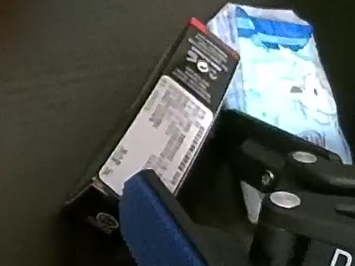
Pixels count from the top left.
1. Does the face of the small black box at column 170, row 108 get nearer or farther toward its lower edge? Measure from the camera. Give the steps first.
Normal (right, down, forward): (0.51, -0.39, -0.77)
Result: Nearer
